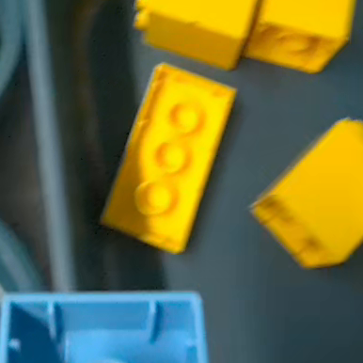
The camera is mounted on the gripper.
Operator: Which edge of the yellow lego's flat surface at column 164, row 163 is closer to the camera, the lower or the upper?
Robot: The lower edge
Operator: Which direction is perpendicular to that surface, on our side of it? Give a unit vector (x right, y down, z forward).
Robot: [0.13, -0.17, -0.98]
